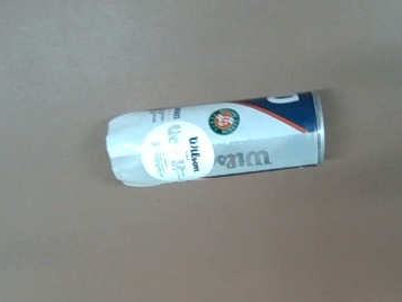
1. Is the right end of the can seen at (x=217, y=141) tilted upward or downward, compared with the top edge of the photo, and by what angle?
9° up
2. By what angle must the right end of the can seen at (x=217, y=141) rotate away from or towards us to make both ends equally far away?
turn it 4° away from us
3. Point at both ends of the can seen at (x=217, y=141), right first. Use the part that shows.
(x=323, y=125) and (x=108, y=158)
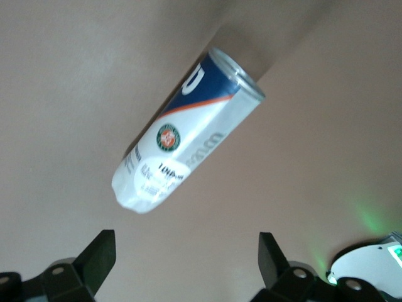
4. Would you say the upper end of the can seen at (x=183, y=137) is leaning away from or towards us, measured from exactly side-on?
towards
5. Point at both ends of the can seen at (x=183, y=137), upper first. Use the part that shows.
(x=243, y=69) and (x=123, y=206)
